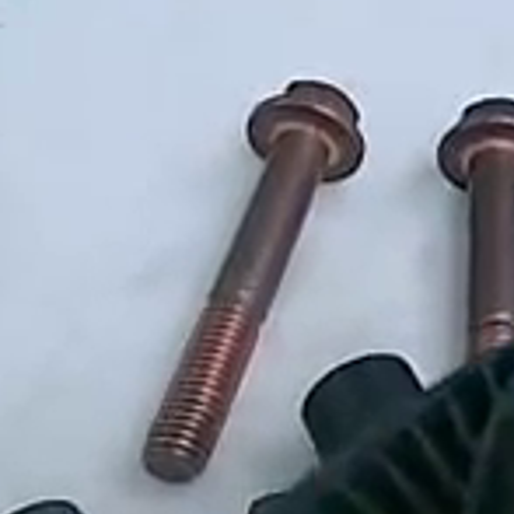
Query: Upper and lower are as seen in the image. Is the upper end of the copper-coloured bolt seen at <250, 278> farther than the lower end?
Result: yes
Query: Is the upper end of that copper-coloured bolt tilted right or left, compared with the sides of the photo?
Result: right
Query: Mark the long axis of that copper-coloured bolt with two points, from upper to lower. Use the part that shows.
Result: <334, 87> and <162, 479>
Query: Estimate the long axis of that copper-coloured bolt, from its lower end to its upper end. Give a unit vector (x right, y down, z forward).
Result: (0.31, -0.76, 0.57)
